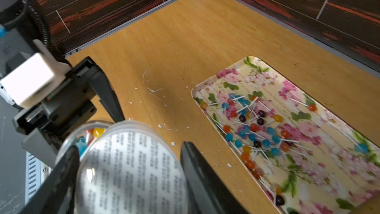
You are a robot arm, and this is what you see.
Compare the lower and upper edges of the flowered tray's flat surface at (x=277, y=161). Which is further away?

Upper

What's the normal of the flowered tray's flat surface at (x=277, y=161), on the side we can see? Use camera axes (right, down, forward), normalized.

x=-0.01, y=-0.46, z=-0.89

